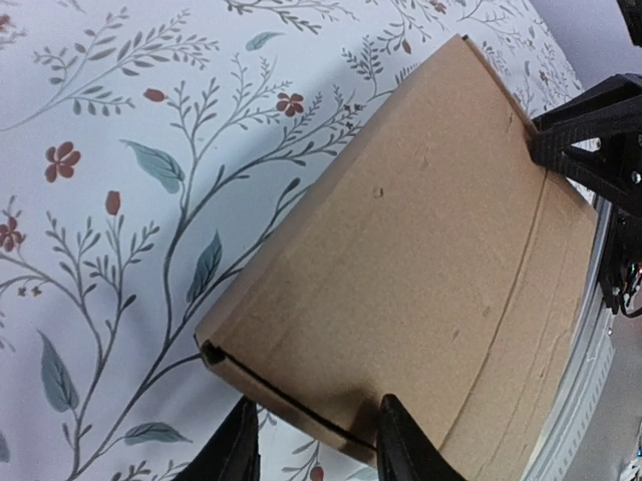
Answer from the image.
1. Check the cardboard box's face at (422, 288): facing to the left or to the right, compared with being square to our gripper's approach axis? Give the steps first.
Normal (right, down, forward): x=0.41, y=-0.16, z=-0.90
Fingers: x=0.00, y=-0.43, z=0.90
Result: Right.
